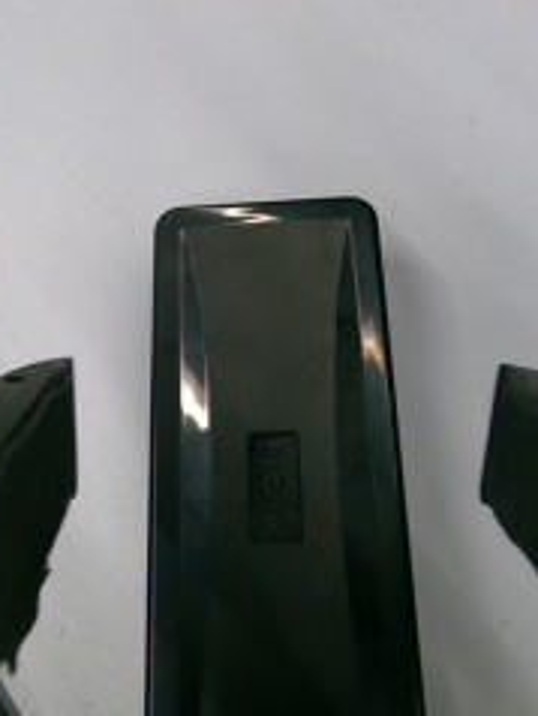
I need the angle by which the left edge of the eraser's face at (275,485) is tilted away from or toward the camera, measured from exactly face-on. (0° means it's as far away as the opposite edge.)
0 deg

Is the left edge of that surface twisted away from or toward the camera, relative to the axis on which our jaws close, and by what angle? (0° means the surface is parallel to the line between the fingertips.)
6 deg away from the camera

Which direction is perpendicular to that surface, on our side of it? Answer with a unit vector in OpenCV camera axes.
x=-0.02, y=-0.30, z=-0.95

